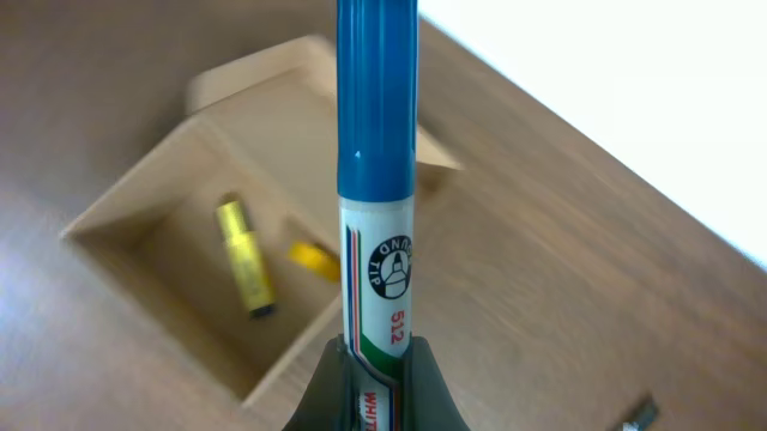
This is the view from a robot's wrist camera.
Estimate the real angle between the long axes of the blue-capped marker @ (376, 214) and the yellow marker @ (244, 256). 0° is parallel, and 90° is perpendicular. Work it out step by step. Ends: upper (374, 0); lower (379, 429)
Axis, lower to upper (right, down, forward): [-0.01, -0.97, -0.24]
Other ends: upper (225, 197); lower (263, 315)
Other axis, lower to upper: [-0.34, -0.93, 0.11]
Result: 28°
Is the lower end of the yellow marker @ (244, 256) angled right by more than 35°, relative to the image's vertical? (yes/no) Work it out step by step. Ends: lower (263, 315); upper (225, 197)
Result: no
